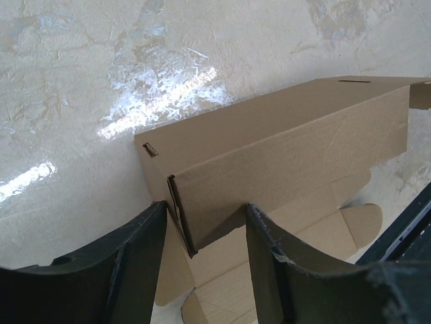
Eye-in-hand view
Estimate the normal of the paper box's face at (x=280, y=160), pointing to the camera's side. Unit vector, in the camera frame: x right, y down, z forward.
[0.38, 0.22, -0.90]
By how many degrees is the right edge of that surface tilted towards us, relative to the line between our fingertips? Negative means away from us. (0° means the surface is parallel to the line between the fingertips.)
-23
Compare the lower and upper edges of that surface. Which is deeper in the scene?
the lower edge
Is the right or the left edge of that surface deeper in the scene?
the right edge
